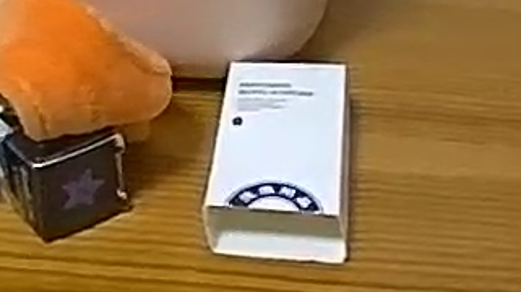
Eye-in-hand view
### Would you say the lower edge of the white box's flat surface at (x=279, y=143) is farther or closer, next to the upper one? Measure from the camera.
closer

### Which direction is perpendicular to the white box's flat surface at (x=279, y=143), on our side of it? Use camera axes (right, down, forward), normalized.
x=0.02, y=-0.78, z=-0.63

